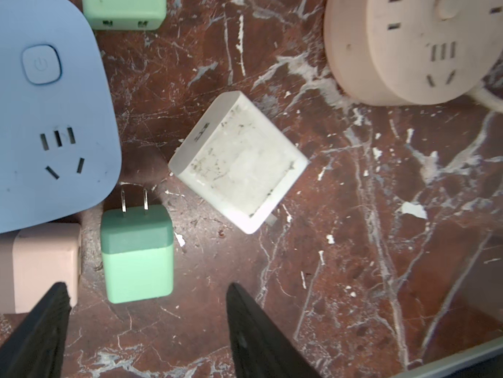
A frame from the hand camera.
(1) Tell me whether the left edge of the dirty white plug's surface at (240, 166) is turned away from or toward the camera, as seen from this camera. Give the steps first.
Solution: Normal (right, down, forward): x=0.49, y=0.30, z=-0.82
Result: toward the camera
